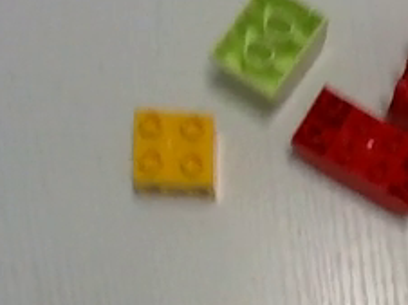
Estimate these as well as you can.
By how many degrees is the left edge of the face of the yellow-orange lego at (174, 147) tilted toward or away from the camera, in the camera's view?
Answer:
away from the camera by 7°
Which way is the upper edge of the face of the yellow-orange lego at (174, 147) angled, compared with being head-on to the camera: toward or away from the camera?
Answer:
away from the camera
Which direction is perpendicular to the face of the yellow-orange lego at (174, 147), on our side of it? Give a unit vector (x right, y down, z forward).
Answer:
(-0.08, -0.39, -0.92)
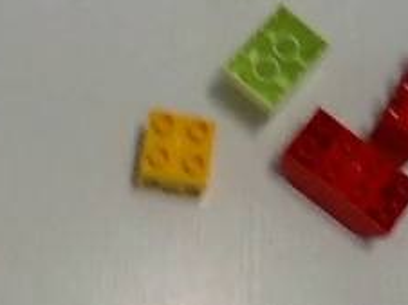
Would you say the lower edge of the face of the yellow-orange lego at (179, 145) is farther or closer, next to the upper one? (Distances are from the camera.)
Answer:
closer
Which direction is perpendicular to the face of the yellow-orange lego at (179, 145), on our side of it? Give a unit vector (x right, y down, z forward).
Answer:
(0.17, -0.41, -0.89)
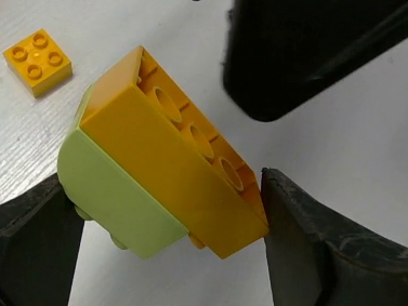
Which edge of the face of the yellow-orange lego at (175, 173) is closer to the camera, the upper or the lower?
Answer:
the upper edge
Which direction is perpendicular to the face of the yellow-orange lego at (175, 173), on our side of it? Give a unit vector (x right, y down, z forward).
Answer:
(0.10, 0.49, -0.86)
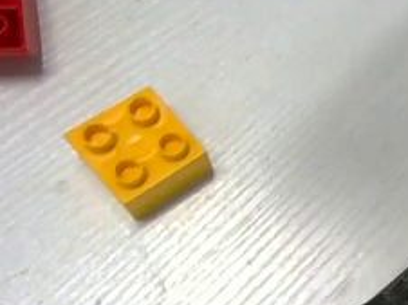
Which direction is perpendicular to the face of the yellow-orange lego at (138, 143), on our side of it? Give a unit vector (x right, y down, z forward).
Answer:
(-0.10, -0.33, -0.94)
